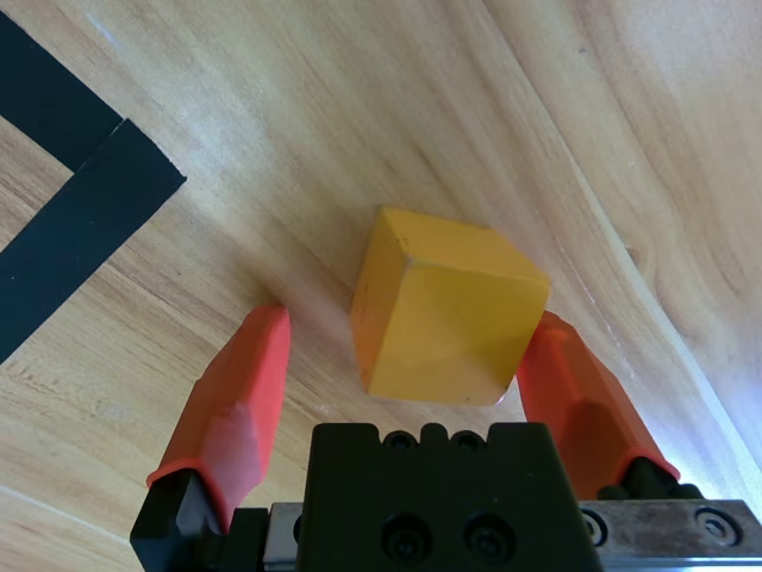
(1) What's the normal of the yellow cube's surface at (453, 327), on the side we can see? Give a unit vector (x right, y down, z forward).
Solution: [0.16, 0.42, -0.89]
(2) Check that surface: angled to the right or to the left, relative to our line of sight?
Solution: right
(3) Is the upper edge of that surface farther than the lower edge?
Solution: nope
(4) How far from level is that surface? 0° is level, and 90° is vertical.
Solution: 2°
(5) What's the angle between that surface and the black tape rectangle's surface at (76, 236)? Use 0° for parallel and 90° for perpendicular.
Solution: 2°
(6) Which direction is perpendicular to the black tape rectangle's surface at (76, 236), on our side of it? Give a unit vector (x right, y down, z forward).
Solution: [0.16, 0.45, -0.88]
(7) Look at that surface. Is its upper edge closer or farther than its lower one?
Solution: closer
